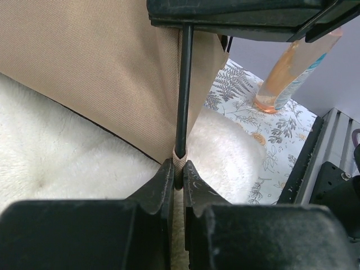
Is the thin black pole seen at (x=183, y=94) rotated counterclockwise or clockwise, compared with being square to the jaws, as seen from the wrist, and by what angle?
4 deg CW

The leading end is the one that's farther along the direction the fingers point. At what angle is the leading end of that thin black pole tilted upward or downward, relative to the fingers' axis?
56 deg up

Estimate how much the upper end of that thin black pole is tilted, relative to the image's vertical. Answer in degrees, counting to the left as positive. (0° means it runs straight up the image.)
-4

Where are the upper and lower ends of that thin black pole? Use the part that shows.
(x=189, y=24) and (x=179, y=158)

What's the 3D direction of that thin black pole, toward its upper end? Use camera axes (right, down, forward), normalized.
[0.07, -0.96, -0.26]

